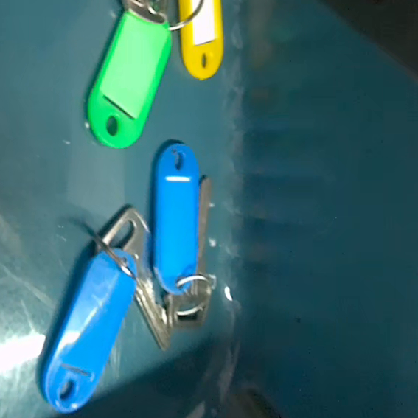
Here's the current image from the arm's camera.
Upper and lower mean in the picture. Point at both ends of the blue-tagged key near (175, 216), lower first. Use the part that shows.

(173, 294) and (178, 143)

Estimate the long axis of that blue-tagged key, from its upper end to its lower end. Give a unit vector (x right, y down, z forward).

(-0.06, 0.98, 0.17)

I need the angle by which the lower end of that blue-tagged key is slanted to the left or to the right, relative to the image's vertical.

2° to the left

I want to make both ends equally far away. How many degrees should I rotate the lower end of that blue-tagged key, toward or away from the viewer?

turn it 11° toward the viewer

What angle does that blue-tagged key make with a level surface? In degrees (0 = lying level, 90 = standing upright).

0°

